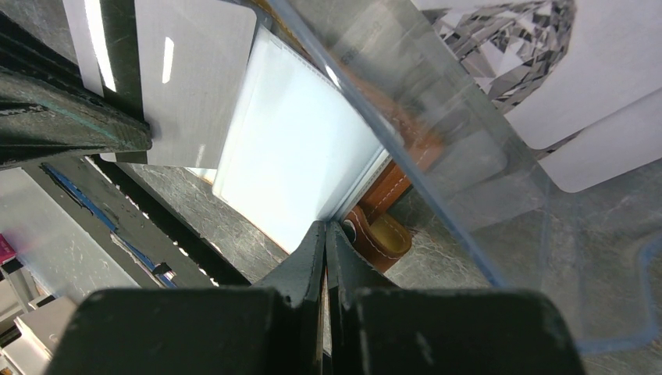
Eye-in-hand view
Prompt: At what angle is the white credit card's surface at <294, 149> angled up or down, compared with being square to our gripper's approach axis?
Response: up by 19 degrees

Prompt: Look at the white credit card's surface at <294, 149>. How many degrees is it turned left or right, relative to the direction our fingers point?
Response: left by 30 degrees

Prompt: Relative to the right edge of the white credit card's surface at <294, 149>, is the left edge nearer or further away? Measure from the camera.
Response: further away

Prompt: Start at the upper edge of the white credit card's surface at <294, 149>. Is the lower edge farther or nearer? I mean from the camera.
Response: farther

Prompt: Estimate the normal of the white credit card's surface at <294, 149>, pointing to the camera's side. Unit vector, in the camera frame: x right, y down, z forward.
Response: x=-0.49, y=0.46, z=-0.74

